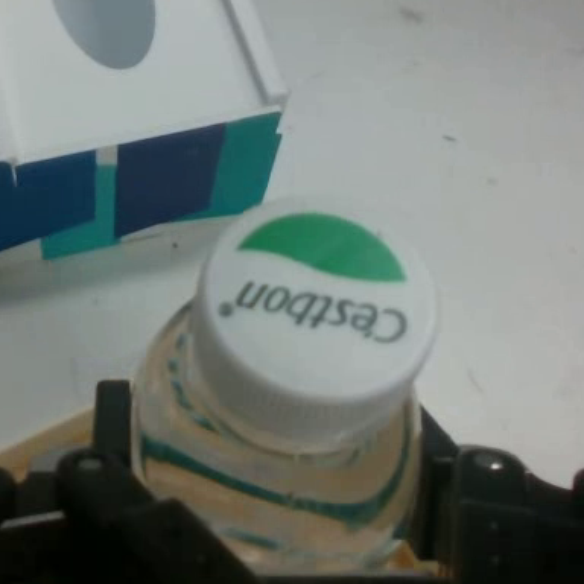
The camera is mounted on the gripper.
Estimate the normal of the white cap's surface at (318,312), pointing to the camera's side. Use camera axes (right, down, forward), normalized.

x=0.12, y=-0.60, z=-0.79

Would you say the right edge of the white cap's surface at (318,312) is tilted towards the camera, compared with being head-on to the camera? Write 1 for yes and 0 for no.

0

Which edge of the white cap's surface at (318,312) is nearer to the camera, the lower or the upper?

Lower.

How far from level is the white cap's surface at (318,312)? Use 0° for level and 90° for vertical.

12°.

